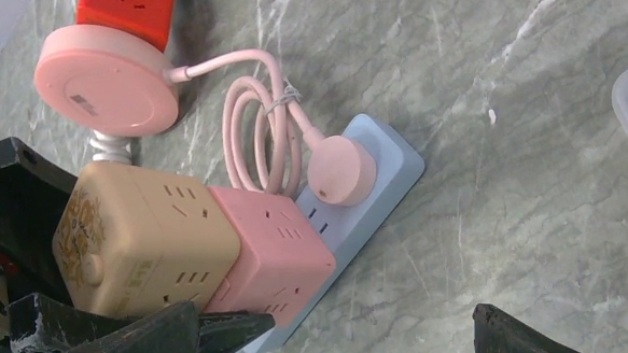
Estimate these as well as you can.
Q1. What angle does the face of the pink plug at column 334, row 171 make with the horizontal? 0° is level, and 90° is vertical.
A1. 7°.

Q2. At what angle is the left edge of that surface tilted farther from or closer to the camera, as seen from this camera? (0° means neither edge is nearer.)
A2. Farther by 33°.

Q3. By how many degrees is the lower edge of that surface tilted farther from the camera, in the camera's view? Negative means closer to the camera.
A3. -5

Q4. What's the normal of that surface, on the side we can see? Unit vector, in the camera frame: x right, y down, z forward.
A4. (-0.58, -0.06, -0.81)

